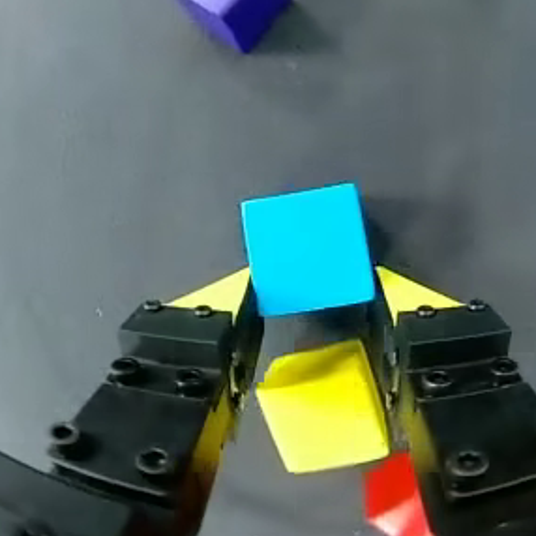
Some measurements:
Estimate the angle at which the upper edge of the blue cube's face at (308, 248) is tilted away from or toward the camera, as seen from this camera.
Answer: 3° toward
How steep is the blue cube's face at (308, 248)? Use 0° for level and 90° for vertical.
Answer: 2°
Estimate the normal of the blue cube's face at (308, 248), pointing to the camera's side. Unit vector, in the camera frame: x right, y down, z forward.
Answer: (-0.18, 0.10, -0.98)
